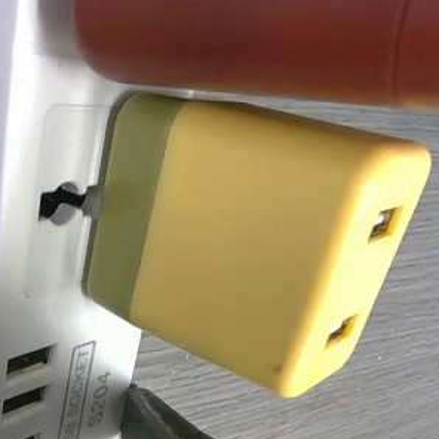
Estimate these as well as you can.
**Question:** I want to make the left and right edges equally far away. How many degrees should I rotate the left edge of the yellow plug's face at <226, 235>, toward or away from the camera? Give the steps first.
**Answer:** Normal (right, down, forward): [-0.44, 0.08, -0.90]
Result: turn it toward the camera by 26°

